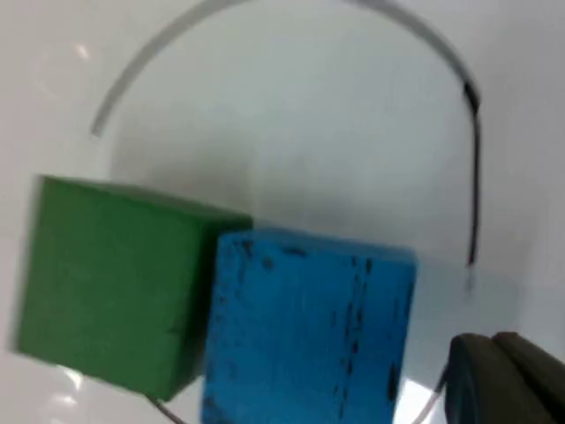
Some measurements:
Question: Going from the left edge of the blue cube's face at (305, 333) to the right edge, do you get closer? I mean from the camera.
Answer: yes

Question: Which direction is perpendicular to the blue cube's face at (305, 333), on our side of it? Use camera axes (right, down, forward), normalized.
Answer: x=-0.21, y=0.07, z=-0.97

